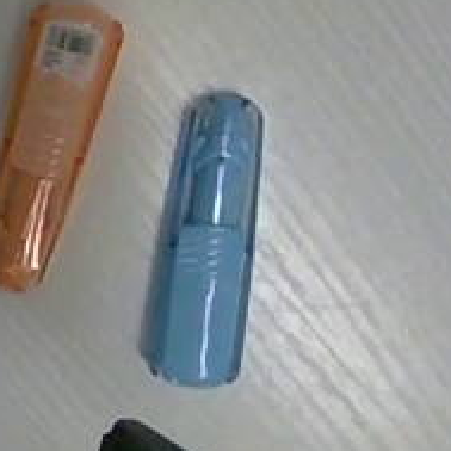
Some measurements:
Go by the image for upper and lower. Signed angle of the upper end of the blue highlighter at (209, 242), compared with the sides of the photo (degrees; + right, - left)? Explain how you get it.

Ends: upper (225, 93); lower (192, 387)
Result: 7

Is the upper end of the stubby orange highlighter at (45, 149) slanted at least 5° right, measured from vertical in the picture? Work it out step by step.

Ends: upper (84, 2); lower (7, 289)
Result: yes

